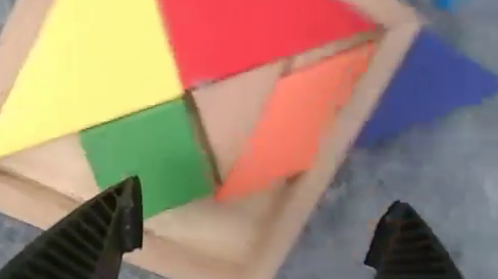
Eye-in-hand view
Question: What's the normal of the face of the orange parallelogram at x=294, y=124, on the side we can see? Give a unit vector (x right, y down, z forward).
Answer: x=0.32, y=0.26, z=-0.91

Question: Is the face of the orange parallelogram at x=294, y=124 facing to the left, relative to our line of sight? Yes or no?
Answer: no

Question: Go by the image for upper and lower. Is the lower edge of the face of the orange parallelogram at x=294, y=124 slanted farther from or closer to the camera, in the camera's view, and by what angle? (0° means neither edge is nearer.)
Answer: farther by 15°

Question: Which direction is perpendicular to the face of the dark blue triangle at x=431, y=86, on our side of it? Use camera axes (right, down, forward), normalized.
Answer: x=0.34, y=0.25, z=-0.91

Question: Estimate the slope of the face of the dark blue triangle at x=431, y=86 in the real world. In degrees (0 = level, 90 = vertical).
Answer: 2°

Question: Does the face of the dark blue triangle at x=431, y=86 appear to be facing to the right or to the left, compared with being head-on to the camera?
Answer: right

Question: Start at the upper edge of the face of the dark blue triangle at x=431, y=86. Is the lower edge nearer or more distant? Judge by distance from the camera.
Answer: more distant

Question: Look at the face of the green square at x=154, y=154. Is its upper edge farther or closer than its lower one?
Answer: closer

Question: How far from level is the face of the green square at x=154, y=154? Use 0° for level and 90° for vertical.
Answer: 1°

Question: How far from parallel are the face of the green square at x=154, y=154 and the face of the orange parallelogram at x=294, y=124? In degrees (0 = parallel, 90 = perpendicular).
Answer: 1°

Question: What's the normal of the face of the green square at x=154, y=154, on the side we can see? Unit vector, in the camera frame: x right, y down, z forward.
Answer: x=0.31, y=0.25, z=-0.92

